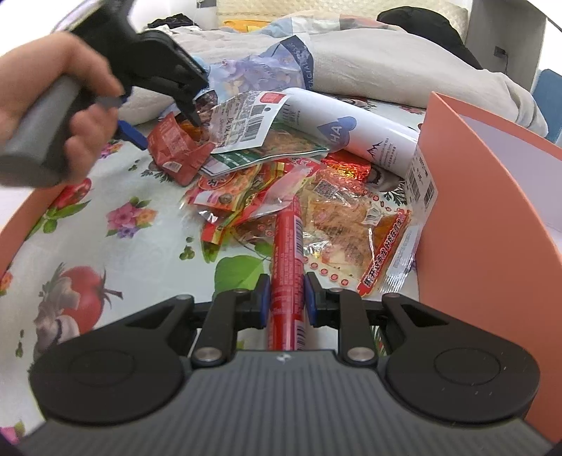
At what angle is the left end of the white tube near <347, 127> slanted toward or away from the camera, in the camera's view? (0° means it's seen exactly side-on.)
away by 25 deg
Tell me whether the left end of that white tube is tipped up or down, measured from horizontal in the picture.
up
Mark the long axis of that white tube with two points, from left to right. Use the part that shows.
<278, 101> and <413, 158>
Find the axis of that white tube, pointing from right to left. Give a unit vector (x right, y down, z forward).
x=-0.75, y=-0.52, z=0.42
